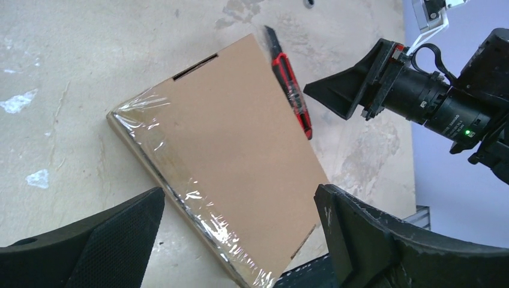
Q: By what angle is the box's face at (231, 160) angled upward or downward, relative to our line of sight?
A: 0 degrees
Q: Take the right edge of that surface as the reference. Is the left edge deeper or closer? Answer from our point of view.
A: Closer
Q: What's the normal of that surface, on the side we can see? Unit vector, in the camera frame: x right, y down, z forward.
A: [0.58, -0.06, -0.82]
